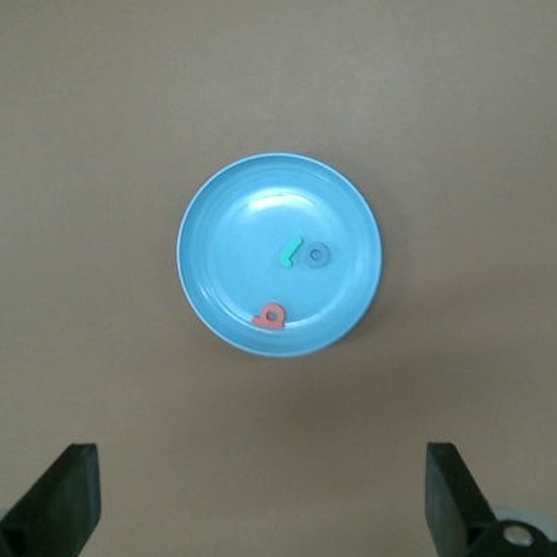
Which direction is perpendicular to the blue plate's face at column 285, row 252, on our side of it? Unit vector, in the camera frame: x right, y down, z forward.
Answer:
(-0.13, 0.14, -0.98)
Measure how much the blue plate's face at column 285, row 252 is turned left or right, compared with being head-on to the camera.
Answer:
7 degrees left
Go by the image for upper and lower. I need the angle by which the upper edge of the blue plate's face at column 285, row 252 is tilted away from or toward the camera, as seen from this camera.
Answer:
6 degrees toward
